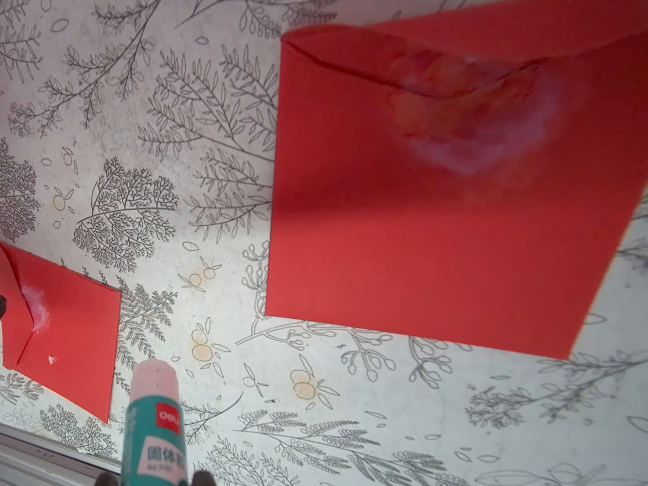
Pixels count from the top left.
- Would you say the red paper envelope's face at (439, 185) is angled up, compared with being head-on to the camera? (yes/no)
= no
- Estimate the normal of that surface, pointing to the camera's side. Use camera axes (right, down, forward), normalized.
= (-0.05, 0.25, -0.97)
